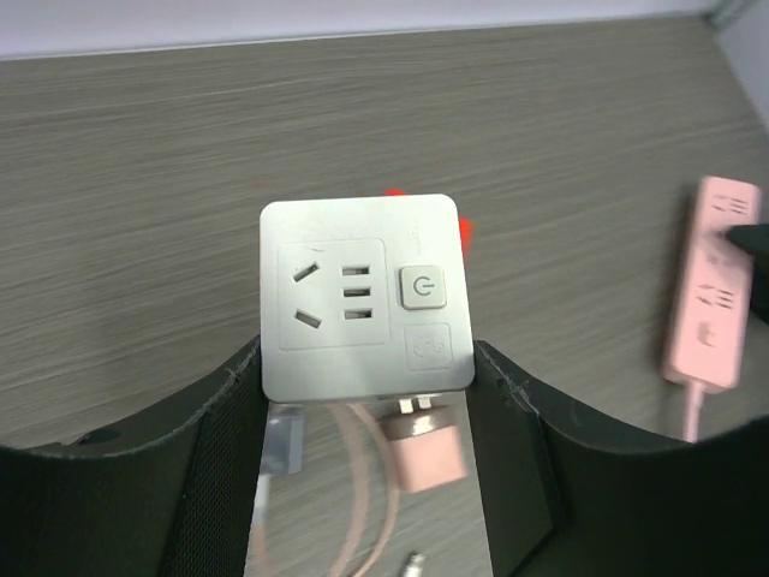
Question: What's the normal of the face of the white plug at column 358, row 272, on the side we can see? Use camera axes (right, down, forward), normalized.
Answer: x=0.05, y=-0.25, z=-0.97

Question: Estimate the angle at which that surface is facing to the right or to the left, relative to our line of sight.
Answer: 0 degrees.

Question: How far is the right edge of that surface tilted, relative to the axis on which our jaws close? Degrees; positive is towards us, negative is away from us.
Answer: -2

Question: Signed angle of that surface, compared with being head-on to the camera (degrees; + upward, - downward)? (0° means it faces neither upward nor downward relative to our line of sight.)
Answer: 17

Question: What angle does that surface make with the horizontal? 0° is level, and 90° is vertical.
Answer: 14 degrees.

